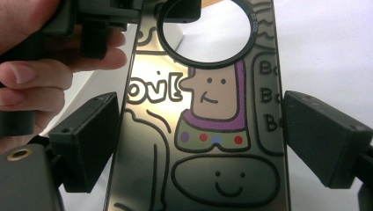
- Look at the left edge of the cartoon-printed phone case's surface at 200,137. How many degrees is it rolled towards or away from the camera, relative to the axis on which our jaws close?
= Away from the camera by 6°
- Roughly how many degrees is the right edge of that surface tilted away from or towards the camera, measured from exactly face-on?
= Towards the camera by 2°
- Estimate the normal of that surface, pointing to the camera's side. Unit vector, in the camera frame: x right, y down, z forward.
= [-0.10, -0.27, -0.96]
